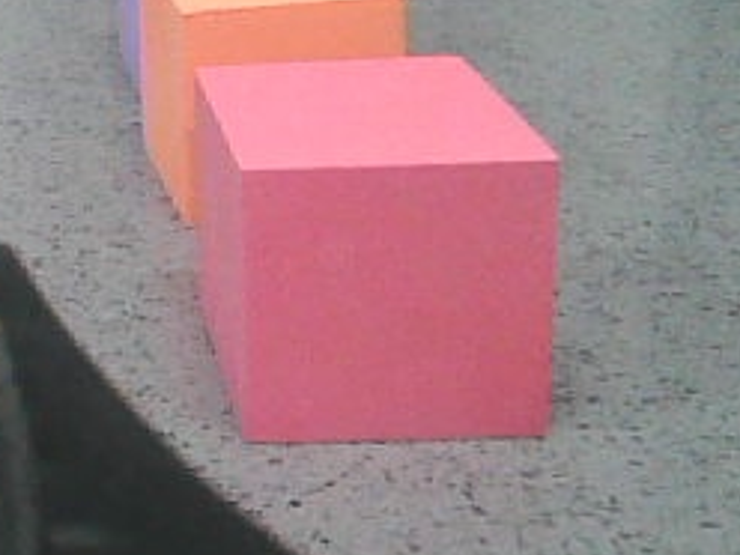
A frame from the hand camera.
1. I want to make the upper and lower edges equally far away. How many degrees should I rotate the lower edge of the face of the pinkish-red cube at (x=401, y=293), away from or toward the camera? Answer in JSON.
{"turn": "toward", "degrees": 28}
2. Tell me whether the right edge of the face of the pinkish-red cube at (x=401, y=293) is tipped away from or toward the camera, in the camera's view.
Away
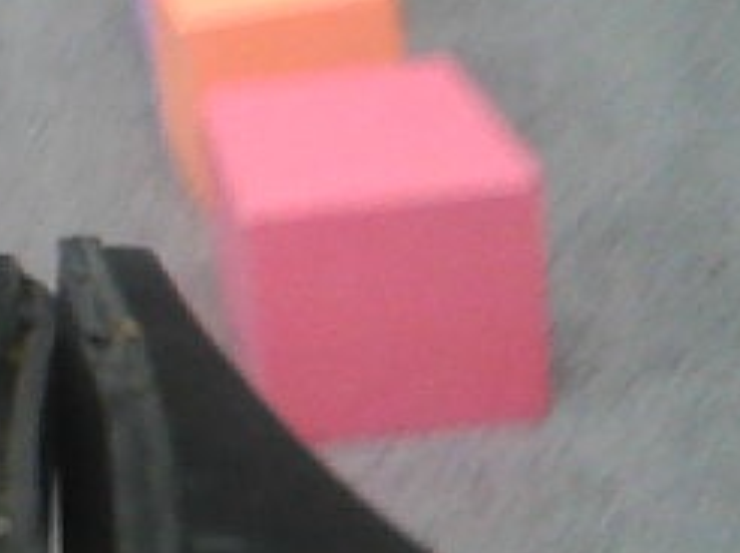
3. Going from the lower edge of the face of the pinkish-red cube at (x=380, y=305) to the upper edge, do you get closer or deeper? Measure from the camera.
Closer
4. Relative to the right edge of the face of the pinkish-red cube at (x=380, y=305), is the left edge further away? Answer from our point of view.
No
